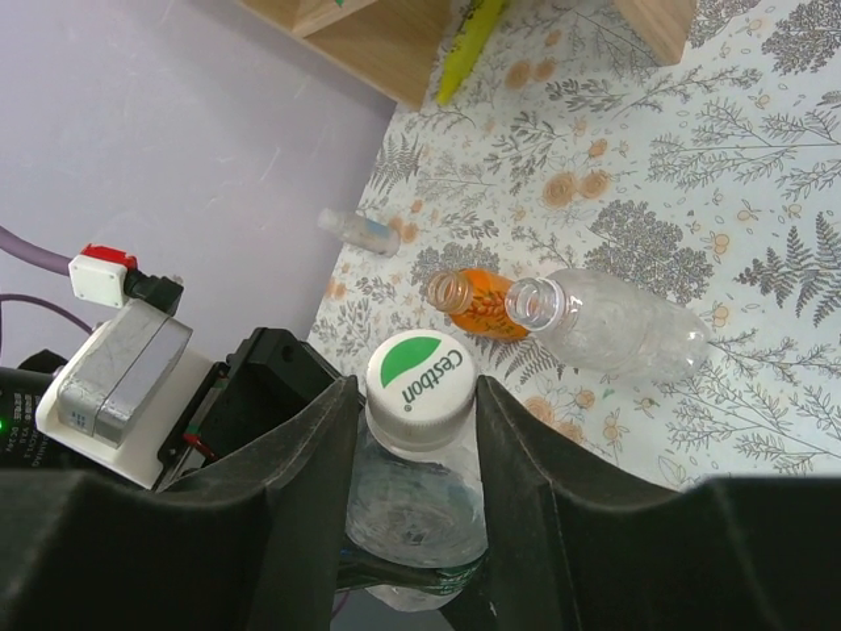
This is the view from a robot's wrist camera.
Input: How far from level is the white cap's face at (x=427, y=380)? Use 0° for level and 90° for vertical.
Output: 51 degrees
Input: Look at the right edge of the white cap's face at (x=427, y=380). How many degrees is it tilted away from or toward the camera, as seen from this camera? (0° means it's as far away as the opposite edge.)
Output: 4 degrees away
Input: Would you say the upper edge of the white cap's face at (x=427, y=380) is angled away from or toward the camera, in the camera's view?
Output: away
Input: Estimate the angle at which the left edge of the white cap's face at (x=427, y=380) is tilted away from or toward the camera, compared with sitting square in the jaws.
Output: 3 degrees toward
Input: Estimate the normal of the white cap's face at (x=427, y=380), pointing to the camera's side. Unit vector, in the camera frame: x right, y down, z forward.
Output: (0.05, -0.47, -0.88)
